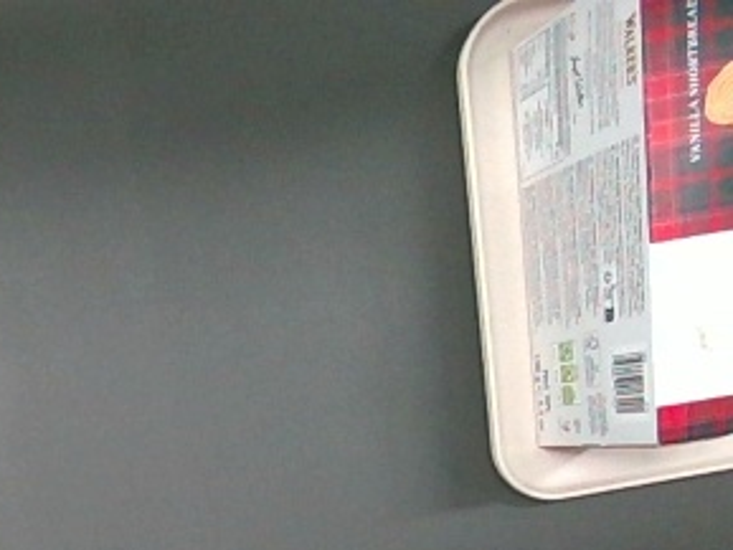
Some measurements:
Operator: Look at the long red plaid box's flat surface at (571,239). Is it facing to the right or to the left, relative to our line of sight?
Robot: To the left.
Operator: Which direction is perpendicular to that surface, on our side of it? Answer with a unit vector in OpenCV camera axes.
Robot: (-0.91, 0.11, -0.39)
